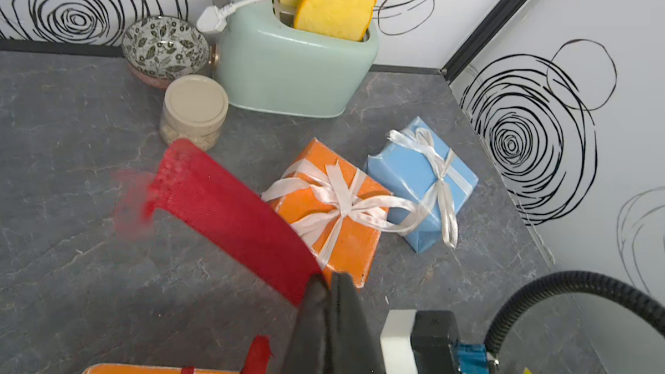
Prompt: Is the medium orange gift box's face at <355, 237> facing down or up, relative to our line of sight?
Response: up

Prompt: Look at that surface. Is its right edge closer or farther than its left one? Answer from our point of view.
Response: farther

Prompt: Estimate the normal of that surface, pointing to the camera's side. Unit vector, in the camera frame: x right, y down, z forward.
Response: (0.37, -0.41, -0.84)

